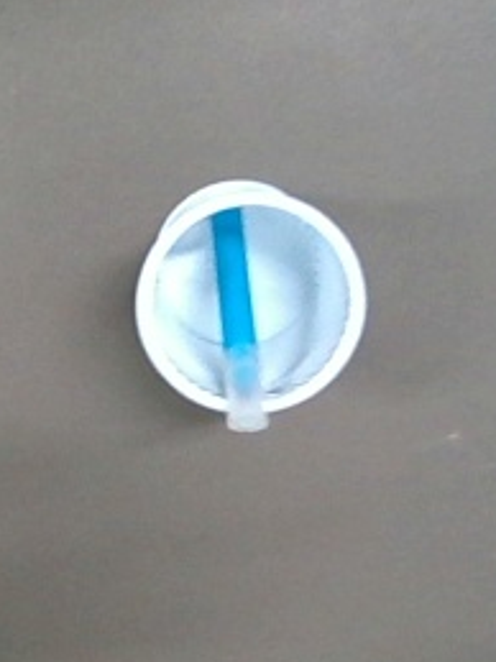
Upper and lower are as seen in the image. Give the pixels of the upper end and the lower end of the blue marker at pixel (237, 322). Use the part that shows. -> (226, 210) and (248, 431)
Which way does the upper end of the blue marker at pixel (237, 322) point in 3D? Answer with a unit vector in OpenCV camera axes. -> [-0.09, -0.78, 0.62]
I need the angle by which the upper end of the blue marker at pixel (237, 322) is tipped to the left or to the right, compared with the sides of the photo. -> 6 degrees left.
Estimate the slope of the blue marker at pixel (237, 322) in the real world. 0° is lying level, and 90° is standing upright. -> 50 degrees.
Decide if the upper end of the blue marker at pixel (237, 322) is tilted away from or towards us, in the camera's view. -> Away.
